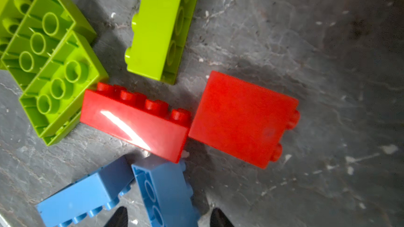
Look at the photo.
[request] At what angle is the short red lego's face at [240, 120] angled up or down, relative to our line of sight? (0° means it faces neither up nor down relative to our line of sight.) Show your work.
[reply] Normal (right, down, forward): x=-0.07, y=0.07, z=-1.00
Result: Down by 6°
